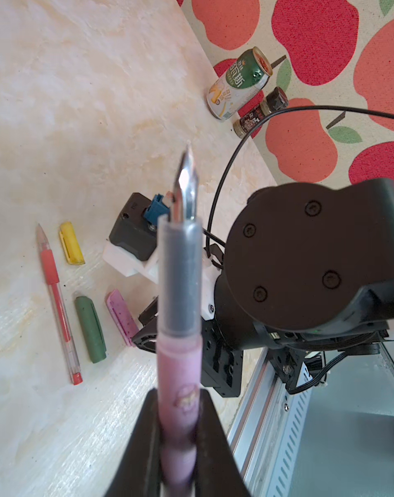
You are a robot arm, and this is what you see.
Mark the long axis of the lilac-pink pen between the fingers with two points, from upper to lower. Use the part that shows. (184, 145) and (176, 495)
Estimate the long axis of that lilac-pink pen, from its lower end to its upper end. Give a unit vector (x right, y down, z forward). (0.04, -0.95, -0.30)
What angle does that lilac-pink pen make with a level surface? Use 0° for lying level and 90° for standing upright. 31°.
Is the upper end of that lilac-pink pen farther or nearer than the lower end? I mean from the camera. Nearer.
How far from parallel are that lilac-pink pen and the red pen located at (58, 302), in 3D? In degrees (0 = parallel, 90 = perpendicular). 29°.
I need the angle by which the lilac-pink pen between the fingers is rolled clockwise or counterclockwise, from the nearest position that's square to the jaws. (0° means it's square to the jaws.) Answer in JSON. {"direction": "CW", "degrees": 1}
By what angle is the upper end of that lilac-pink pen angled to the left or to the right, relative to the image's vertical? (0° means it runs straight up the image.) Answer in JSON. {"direction": "right", "degrees": 1}
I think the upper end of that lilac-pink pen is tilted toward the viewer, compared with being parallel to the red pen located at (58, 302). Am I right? Yes.
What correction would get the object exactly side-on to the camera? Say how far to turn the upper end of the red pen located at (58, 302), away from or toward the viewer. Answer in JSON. {"turn": "toward", "degrees": 2}
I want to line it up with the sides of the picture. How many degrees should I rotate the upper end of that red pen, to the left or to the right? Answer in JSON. {"turn": "right", "degrees": 14}
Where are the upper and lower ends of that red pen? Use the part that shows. (38, 224) and (78, 384)
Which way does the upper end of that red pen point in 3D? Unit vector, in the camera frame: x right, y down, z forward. (-0.31, -0.95, 0.06)
